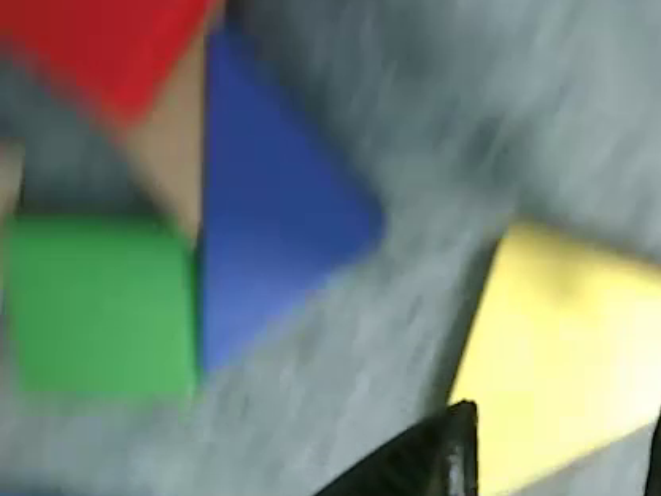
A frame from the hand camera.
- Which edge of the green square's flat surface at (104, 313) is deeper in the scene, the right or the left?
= left
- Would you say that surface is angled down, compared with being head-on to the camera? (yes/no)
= yes
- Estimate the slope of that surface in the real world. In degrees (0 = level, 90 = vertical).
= 1 degree
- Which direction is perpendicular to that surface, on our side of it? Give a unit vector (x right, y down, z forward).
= (-0.22, 0.19, -0.96)
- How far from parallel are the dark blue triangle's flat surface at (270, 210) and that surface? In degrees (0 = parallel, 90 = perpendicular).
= 3 degrees
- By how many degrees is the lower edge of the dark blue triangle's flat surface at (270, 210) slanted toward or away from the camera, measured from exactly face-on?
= 10 degrees away
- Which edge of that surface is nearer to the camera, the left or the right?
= right
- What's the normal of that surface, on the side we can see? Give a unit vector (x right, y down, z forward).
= (-0.17, 0.21, -0.96)
